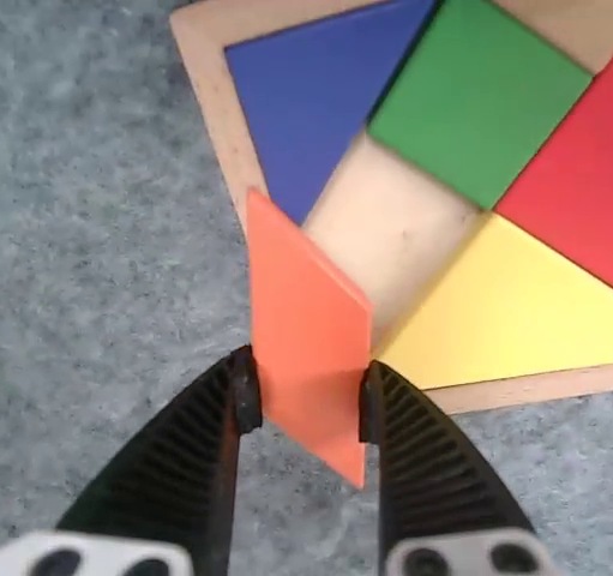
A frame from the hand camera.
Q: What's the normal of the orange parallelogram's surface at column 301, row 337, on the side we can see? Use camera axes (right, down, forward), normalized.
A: x=-0.25, y=0.46, z=-0.85
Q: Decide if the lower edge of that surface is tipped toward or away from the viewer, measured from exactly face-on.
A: away
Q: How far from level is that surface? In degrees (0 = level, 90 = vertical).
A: 10 deg
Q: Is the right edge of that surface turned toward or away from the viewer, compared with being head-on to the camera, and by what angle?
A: toward by 18 deg
